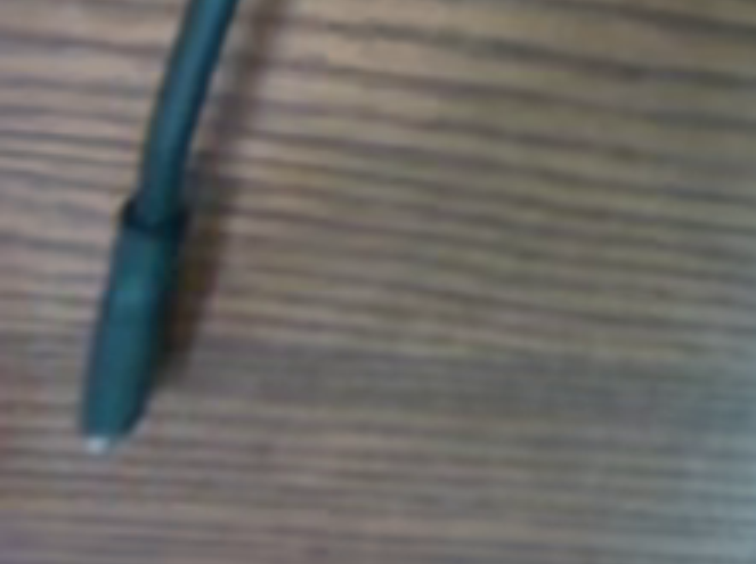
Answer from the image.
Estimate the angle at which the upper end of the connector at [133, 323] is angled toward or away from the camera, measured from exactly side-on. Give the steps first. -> Ends: upper [159, 204]; lower [105, 449]
Axis, lower to upper (right, down, forward): [0.16, -0.72, -0.67]
Result: toward by 45°
